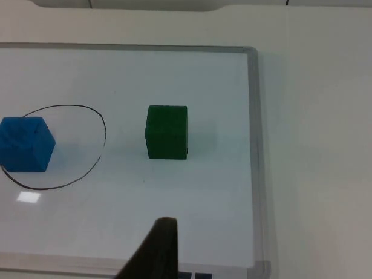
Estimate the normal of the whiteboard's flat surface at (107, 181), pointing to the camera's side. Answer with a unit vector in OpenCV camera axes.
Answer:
[-0.06, -0.65, -0.76]
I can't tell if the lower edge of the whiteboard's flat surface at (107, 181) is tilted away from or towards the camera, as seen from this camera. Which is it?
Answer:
towards the camera
